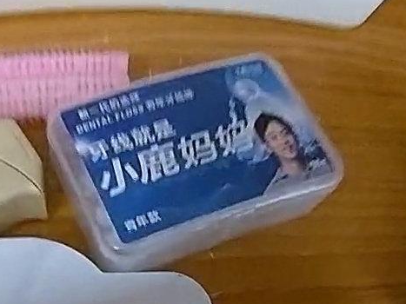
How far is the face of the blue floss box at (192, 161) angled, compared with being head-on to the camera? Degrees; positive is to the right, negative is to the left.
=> 13
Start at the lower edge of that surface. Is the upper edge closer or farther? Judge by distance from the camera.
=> farther
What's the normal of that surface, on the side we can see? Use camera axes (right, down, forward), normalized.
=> (0.21, -0.47, -0.85)
